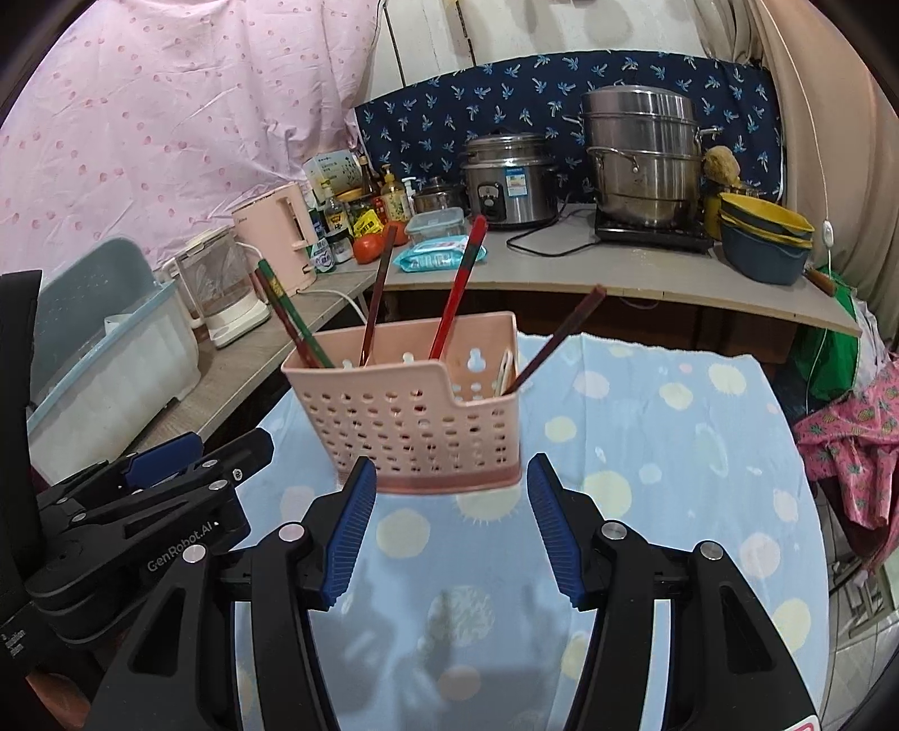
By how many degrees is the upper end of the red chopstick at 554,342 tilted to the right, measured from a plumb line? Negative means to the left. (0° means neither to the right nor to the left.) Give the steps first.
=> Ends: upper 603,288; lower 504,396
Axis, lower to upper (right, down, forward): (0.31, -0.53, -0.79)
Up: (-0.17, -0.78, -0.61)
Result: 31
